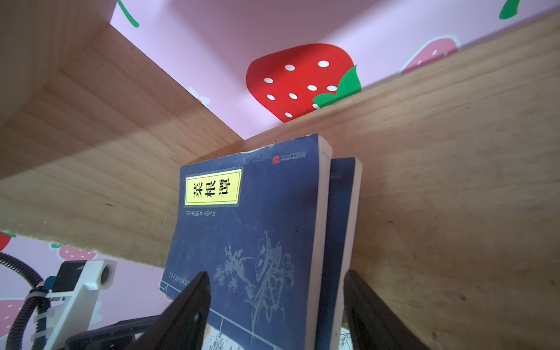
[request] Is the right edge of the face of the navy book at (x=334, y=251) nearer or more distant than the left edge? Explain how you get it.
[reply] Normal (right, down, forward): x=-0.45, y=-0.37, z=-0.81
Result: nearer
